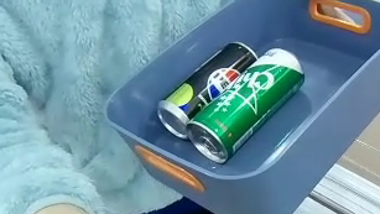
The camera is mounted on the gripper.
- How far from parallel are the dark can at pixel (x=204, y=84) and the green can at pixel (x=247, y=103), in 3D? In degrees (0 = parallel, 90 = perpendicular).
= 1°.
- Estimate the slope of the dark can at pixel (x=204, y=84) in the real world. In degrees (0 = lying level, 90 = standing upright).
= 2°.
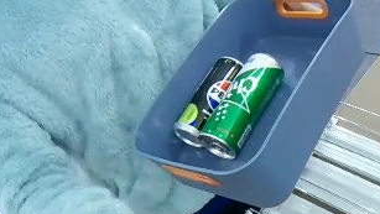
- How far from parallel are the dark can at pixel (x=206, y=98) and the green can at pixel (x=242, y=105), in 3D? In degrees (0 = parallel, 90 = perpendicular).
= 2°.
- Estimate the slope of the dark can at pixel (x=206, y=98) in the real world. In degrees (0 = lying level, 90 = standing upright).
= 2°.
